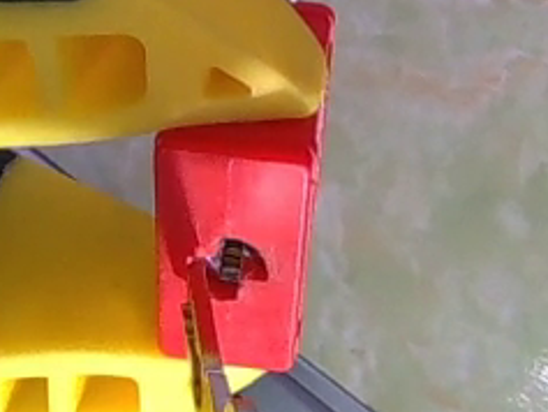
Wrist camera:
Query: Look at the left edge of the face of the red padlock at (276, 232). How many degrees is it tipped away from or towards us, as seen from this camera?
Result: away from us by 11°
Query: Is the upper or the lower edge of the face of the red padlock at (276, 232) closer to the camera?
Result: the upper edge
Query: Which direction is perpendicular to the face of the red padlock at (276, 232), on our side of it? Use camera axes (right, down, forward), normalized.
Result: (-0.15, 0.60, -0.79)
